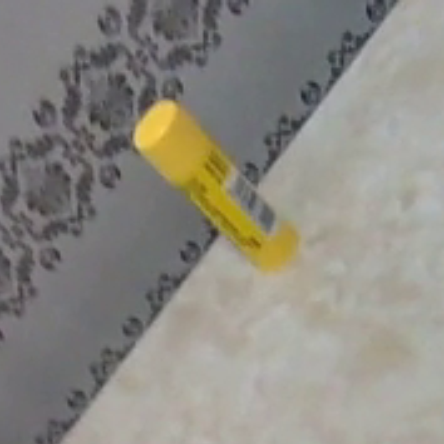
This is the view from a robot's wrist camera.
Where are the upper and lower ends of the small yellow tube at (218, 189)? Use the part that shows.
(146, 115) and (288, 261)
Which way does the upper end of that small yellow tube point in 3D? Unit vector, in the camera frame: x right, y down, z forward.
x=-0.61, y=-0.58, z=-0.54
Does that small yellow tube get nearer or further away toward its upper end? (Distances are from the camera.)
nearer
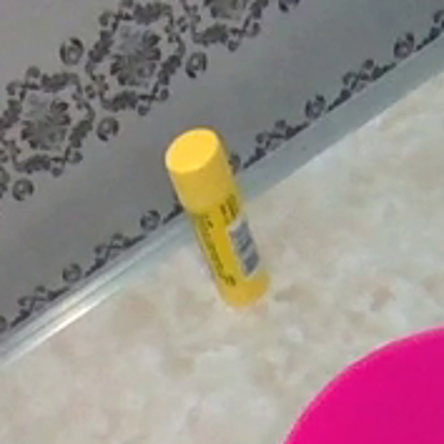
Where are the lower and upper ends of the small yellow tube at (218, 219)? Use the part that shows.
(251, 302) and (184, 134)
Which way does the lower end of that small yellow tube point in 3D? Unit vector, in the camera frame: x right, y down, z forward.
x=0.30, y=0.66, z=0.69
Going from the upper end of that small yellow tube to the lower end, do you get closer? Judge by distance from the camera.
no
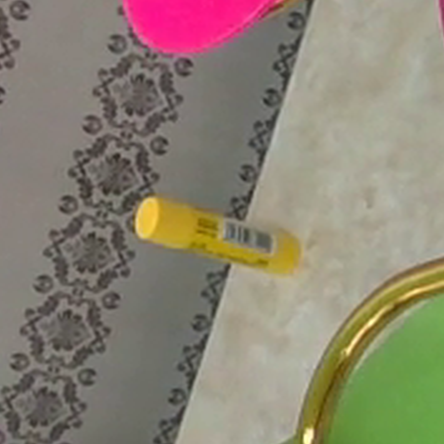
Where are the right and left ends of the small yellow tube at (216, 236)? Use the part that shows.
(300, 258) and (135, 214)
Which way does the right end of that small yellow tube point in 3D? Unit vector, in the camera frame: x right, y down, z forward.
x=0.81, y=0.23, z=0.54
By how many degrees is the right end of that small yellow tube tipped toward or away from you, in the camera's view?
32° away from me
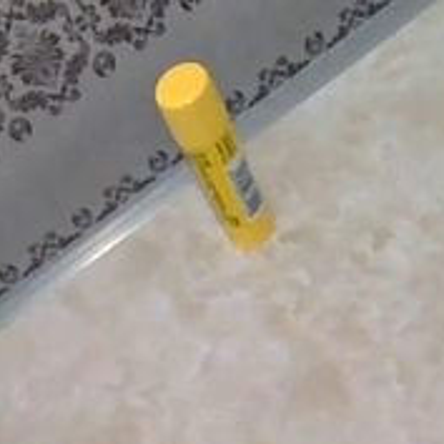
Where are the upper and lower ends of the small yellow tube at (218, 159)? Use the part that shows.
(172, 69) and (261, 243)
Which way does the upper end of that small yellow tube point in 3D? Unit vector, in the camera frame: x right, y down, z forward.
x=-0.36, y=-0.61, z=-0.71
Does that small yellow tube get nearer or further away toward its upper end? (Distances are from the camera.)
nearer
